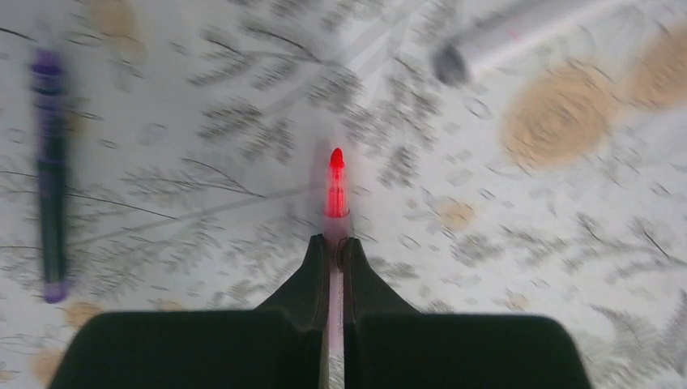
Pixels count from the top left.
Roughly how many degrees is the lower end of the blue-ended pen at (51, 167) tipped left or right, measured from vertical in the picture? 2° right
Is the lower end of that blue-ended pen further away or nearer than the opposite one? further away
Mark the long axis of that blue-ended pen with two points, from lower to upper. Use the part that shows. (55, 302) and (45, 23)
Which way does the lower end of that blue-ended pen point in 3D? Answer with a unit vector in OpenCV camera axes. x=-0.36, y=0.82, z=0.45
